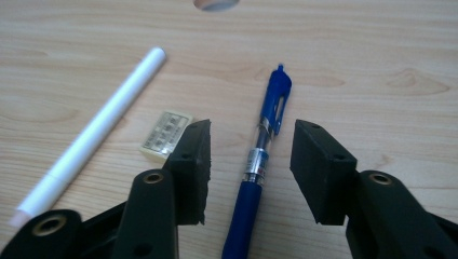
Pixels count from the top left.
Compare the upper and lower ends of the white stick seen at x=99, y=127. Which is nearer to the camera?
The lower end
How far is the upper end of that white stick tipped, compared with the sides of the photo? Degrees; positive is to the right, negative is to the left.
39
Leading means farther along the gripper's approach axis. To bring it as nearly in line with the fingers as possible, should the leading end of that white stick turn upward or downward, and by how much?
Turn it downward by 41 degrees
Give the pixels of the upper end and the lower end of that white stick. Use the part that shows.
x=163, y=49 and x=17, y=227
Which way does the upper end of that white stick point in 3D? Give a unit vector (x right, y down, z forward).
[0.37, -0.79, 0.49]
